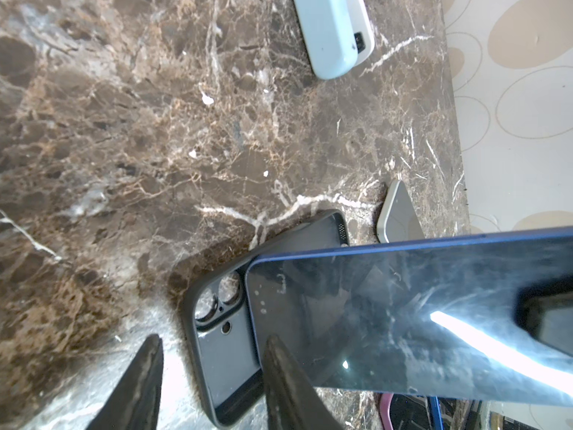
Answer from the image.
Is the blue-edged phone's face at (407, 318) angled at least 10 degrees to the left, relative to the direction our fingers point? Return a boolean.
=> True
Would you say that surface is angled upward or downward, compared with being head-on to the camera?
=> Downward
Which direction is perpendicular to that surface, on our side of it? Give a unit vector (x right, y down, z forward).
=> [-0.02, 0.21, -0.98]
